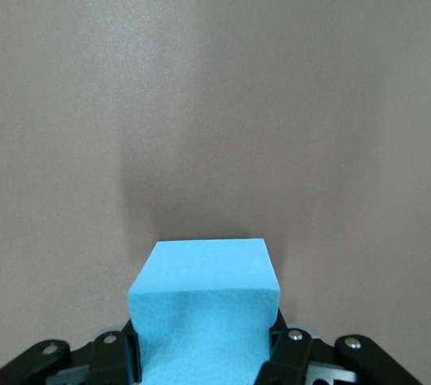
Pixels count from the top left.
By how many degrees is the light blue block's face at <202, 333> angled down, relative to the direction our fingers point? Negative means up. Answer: 1
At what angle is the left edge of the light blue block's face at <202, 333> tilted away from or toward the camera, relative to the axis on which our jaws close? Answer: toward the camera by 3 deg
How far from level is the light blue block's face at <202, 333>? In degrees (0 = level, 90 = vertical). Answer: 2 deg
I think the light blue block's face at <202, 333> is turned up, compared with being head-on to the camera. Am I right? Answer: nope
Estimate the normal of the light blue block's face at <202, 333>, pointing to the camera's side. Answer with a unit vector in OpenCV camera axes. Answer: (0.01, 0.13, -0.99)
